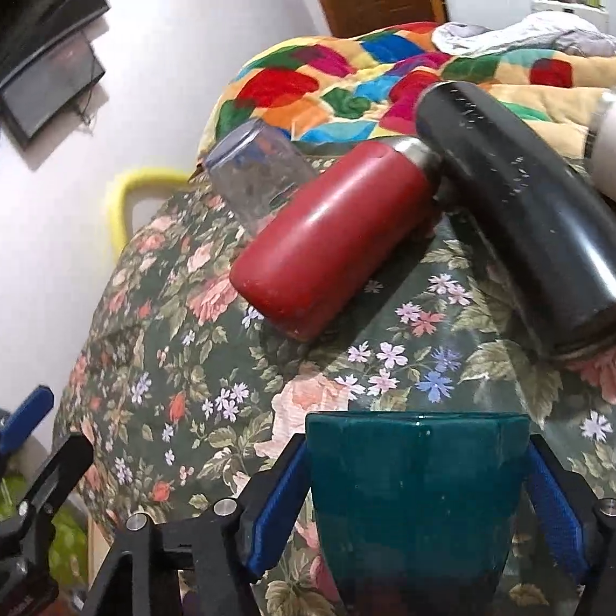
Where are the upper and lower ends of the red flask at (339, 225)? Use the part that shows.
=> (424, 144) and (263, 315)
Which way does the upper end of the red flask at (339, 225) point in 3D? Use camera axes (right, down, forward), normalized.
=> (0.63, -0.78, 0.04)
